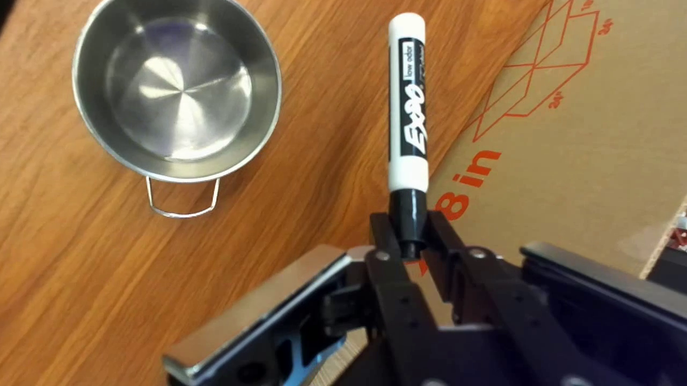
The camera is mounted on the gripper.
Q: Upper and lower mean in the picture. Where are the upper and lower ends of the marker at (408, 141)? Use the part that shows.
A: (406, 13) and (410, 259)
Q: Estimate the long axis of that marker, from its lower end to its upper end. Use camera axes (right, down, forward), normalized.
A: (0.04, -0.95, 0.32)
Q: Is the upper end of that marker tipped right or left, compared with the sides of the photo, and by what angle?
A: left by 1 degree
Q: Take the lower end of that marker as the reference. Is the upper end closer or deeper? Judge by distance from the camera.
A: deeper
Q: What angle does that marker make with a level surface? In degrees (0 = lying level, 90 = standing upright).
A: 27 degrees
